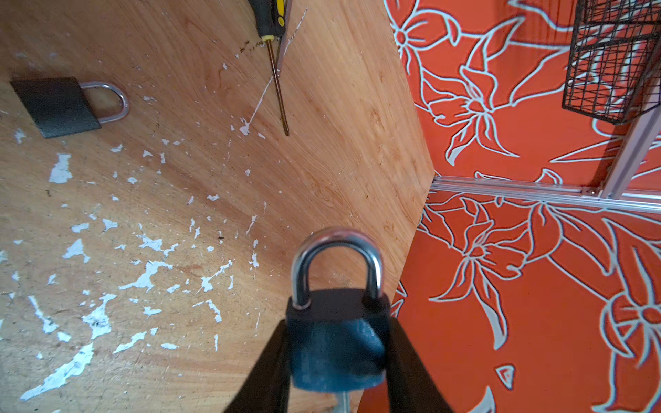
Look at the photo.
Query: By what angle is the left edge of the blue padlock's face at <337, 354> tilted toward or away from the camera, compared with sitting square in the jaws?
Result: away from the camera by 3 degrees
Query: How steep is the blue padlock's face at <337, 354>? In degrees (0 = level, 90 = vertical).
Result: 51 degrees
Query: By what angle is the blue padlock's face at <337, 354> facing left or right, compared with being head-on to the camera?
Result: left by 3 degrees
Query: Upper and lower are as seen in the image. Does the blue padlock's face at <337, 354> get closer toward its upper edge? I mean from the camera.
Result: yes
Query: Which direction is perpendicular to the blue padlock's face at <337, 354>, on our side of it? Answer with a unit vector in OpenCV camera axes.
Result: [-0.06, 0.29, -0.95]
